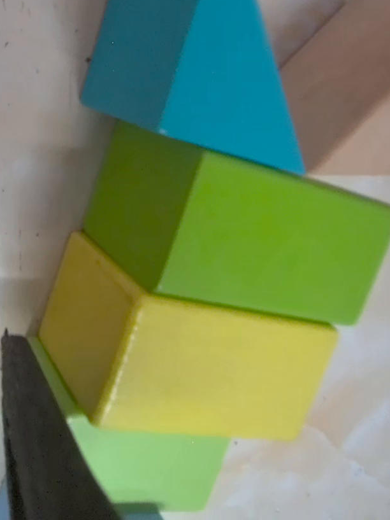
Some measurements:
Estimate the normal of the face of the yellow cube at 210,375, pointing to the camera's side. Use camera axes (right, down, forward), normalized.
x=0.63, y=0.43, z=-0.64
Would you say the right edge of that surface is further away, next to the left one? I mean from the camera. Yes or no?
yes
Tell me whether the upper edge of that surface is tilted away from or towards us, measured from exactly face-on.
towards us
